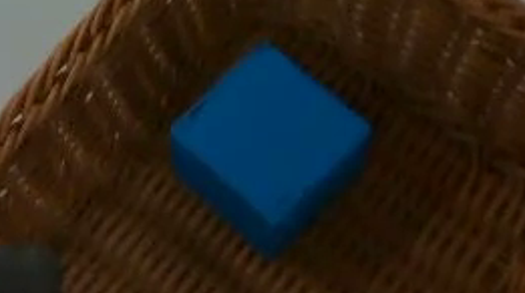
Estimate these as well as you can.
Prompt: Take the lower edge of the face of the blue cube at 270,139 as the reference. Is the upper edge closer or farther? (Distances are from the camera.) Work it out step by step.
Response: Normal (right, down, forward): x=0.04, y=-0.34, z=-0.94
Result: farther

